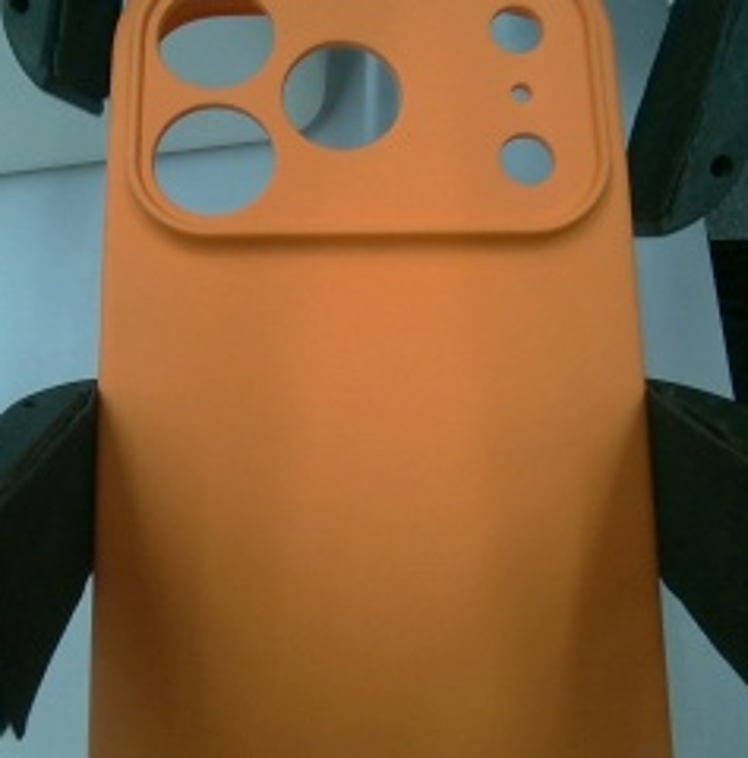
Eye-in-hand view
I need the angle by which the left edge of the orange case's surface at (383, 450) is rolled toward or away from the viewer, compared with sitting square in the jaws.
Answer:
0°
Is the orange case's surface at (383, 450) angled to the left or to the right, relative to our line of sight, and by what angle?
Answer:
right by 7°
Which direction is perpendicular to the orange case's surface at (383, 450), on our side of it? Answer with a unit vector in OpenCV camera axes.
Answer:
x=0.11, y=-0.13, z=-0.99
